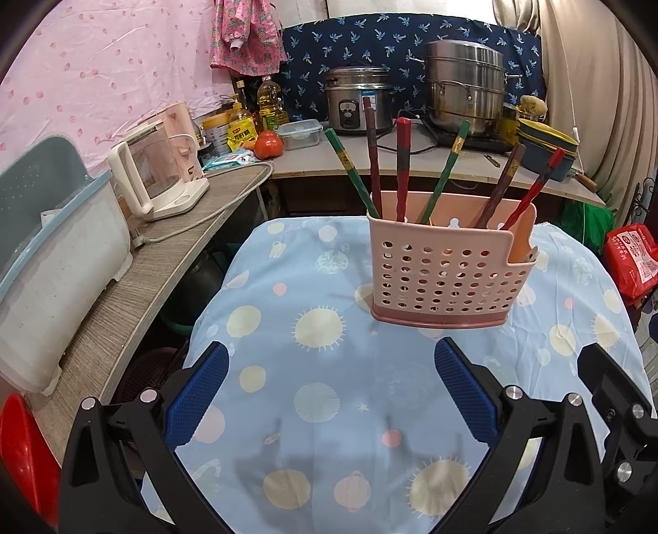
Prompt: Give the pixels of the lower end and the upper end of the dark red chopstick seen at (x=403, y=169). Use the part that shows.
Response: (x=400, y=221) and (x=403, y=117)

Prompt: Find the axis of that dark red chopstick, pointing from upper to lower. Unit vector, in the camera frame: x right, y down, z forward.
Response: x=0.19, y=0.46, z=0.87

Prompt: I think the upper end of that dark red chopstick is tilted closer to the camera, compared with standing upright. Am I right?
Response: yes

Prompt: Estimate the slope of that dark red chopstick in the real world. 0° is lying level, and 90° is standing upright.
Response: 71 degrees

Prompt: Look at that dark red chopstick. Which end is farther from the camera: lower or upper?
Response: the lower end

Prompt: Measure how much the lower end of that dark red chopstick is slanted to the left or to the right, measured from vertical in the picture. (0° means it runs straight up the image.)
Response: to the left by 2 degrees

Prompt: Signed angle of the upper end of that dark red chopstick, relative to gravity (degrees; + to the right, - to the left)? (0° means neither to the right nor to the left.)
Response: 1

